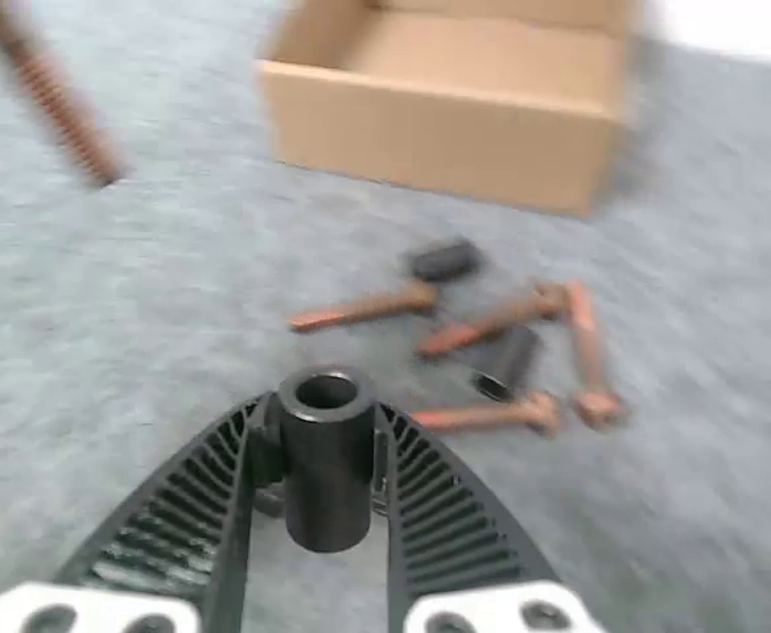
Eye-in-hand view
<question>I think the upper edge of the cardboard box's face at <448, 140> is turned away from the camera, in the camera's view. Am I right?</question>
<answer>No</answer>
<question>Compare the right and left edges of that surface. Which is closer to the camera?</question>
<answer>Right</answer>
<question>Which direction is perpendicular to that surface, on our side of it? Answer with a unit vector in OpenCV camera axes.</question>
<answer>[-0.29, 0.80, -0.52]</answer>
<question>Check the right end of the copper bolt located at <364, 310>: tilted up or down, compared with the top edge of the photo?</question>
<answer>Up</answer>
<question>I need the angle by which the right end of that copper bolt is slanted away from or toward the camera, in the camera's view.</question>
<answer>Toward by 3 degrees</answer>
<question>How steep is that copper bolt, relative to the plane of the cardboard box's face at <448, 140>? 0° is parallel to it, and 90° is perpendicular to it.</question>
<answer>26 degrees</answer>
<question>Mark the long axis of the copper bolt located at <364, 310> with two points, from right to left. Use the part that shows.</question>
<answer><438, 294> and <289, 325></answer>
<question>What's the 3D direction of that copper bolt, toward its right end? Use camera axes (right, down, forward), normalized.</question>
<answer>[0.98, -0.21, -0.02]</answer>
